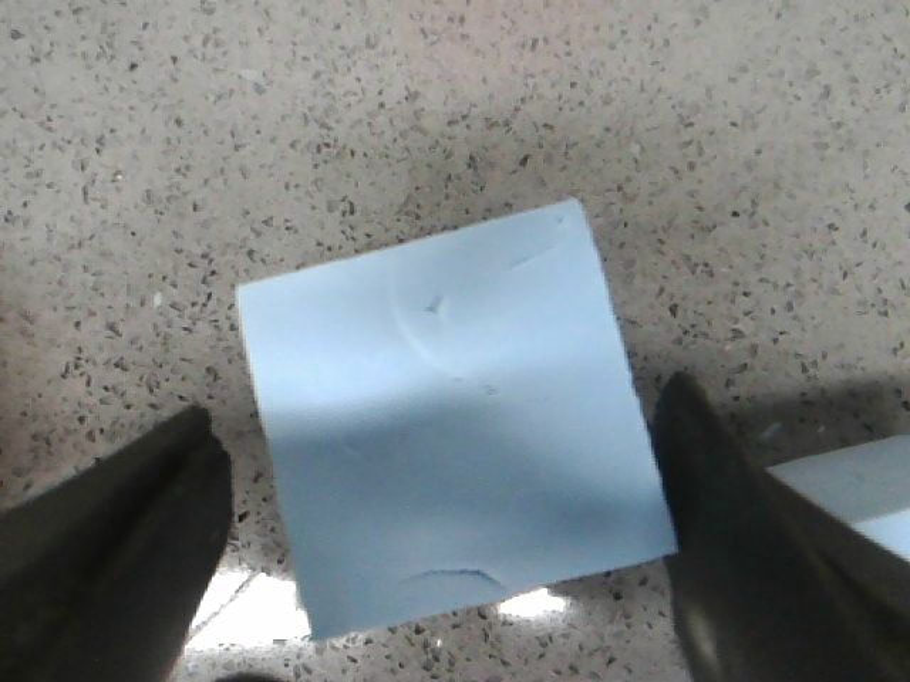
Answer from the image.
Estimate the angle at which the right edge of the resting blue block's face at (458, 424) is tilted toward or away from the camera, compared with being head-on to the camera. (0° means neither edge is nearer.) away from the camera by 1°
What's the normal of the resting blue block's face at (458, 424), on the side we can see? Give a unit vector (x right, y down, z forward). [0.02, -0.09, -1.00]
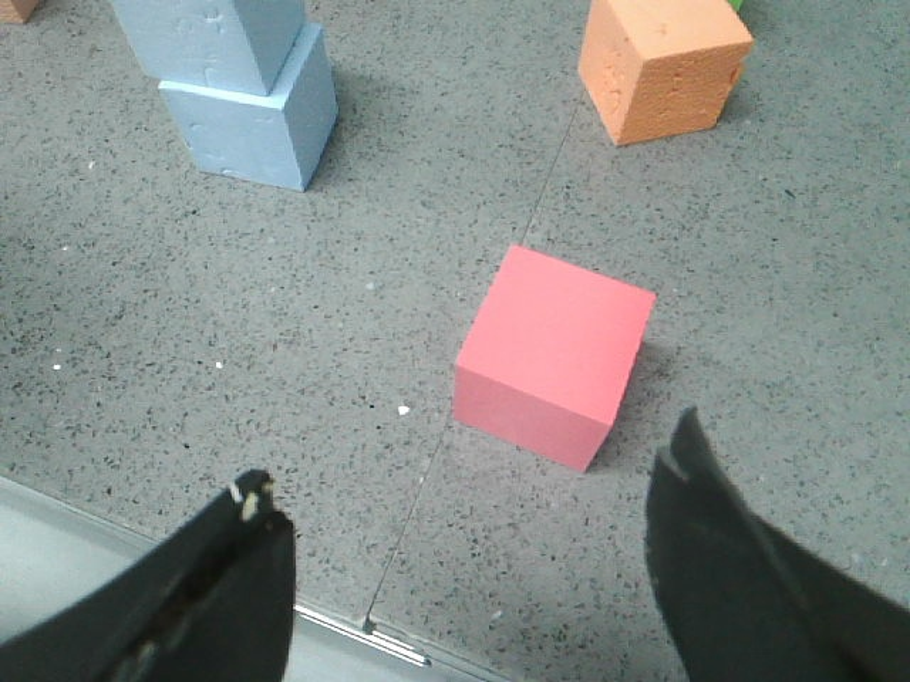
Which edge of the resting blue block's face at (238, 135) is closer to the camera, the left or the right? the right edge
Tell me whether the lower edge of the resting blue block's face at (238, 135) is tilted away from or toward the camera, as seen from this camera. away from the camera
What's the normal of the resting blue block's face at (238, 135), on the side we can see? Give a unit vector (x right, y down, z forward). [-0.23, 0.85, -0.47]
